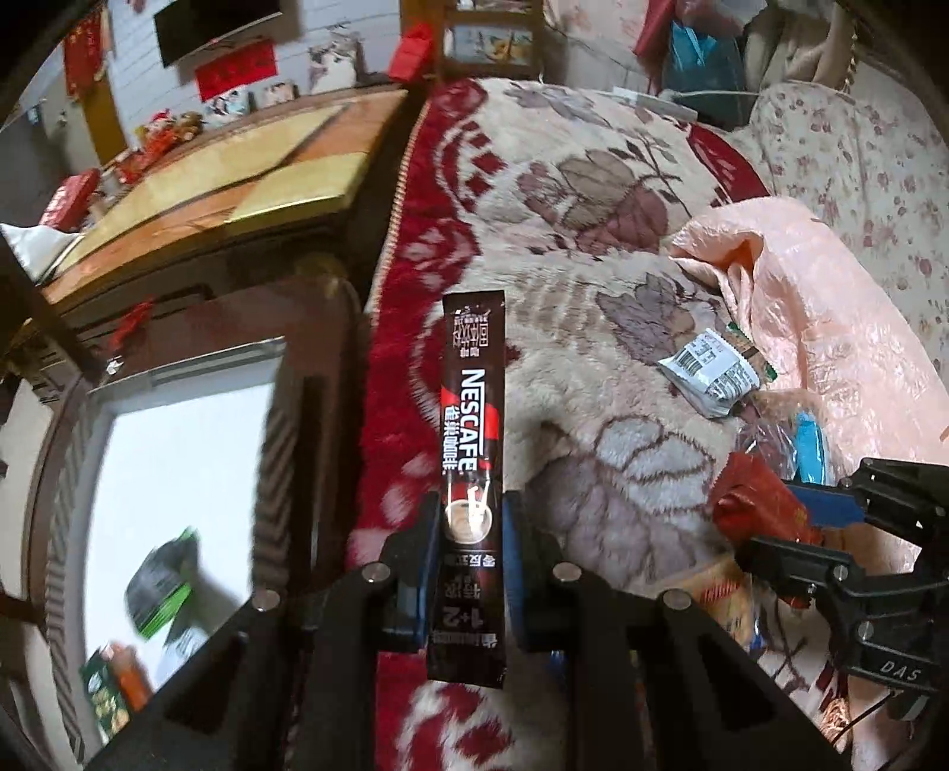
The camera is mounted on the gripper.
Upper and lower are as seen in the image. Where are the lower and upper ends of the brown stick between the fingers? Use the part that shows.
(464, 688) and (475, 289)
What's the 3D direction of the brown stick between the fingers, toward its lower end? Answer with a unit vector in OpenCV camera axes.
(-0.02, 0.89, -0.46)
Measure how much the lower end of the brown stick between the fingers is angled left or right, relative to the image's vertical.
Left by 2 deg
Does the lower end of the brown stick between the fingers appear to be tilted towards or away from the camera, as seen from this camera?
Towards
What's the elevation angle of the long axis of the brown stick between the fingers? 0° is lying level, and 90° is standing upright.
7 deg
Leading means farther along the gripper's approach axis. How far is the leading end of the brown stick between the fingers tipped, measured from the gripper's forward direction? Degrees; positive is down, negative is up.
-51
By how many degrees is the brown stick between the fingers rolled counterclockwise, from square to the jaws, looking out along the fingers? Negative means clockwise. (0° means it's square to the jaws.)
-2
